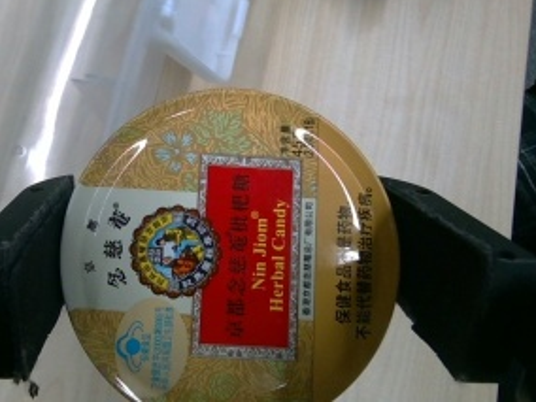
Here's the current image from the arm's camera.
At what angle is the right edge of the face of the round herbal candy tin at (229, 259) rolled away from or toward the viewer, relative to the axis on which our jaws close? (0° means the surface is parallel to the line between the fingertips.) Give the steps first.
Normal (right, down, forward): [0.17, -0.02, -0.99]
Line between the fingertips: [0.98, -0.01, 0.19]
Result: toward by 1°
